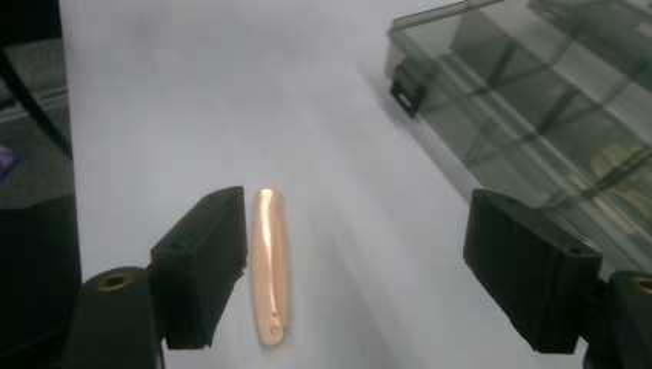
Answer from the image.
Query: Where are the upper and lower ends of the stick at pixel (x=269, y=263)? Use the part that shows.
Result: (x=267, y=188) and (x=272, y=347)
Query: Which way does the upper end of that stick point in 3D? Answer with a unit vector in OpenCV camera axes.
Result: [-0.11, -0.86, 0.49]
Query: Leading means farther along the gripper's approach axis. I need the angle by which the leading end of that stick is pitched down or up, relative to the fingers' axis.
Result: 42 deg up
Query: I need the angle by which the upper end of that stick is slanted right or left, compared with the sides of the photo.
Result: 2 deg left
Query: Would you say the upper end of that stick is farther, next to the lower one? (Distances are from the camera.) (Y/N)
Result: Y
